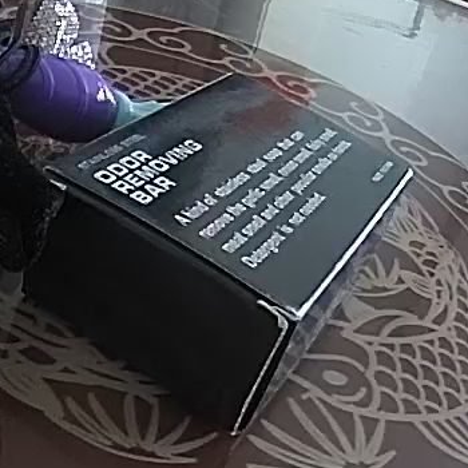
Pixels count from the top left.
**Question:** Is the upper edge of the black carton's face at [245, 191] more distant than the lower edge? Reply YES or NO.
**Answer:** YES

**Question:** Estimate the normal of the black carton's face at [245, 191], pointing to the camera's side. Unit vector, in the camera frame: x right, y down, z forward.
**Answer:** (0.34, -0.79, -0.51)

